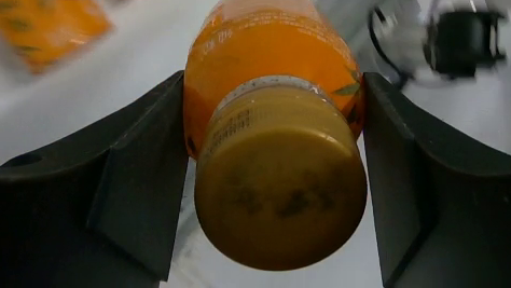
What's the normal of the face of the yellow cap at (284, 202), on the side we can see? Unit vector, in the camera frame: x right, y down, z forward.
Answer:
[0.02, 0.45, -0.89]
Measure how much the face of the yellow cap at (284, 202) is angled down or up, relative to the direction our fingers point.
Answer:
39 degrees up
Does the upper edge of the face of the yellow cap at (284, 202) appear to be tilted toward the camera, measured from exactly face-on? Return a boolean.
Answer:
true
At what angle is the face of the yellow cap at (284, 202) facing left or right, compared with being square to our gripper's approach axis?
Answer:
8 degrees right
